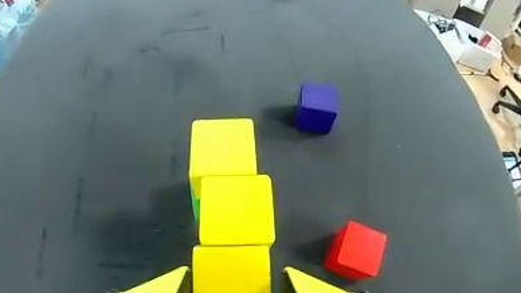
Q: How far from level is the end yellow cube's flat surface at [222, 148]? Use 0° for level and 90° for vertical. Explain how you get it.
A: Normal (right, down, forward): (0.09, -0.53, -0.84)
Up: (0.08, -0.53, -0.85)
Result: 1°.
